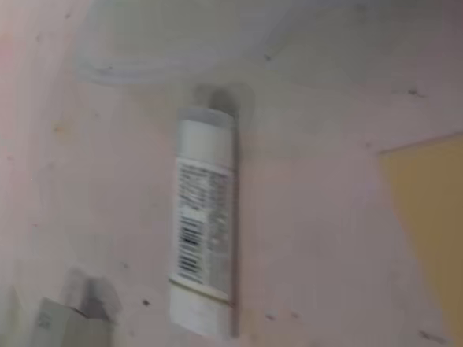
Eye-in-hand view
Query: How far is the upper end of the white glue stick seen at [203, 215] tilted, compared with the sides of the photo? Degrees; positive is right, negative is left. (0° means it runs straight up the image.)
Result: 0
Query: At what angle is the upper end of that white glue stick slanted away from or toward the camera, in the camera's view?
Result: 3° away.
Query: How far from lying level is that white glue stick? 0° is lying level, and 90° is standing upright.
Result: 1°.
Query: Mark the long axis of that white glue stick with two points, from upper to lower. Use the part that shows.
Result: [204, 108] and [203, 336]
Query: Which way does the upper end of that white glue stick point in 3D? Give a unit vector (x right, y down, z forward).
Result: [0.11, -0.99, 0.10]
